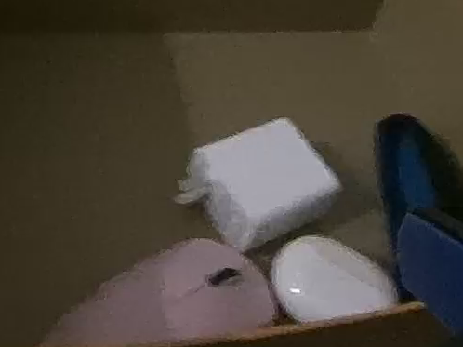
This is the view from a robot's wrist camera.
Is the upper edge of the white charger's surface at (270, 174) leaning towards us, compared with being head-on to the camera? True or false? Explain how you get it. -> Normal (right, down, forward): (0.20, -0.59, -0.78)
Result: False
